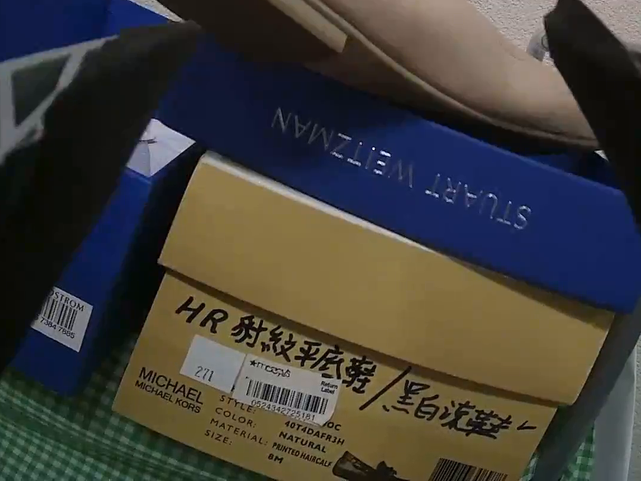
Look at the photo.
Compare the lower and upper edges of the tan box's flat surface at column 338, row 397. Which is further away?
lower
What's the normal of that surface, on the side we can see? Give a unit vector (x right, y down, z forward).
[-0.11, 0.41, -0.90]
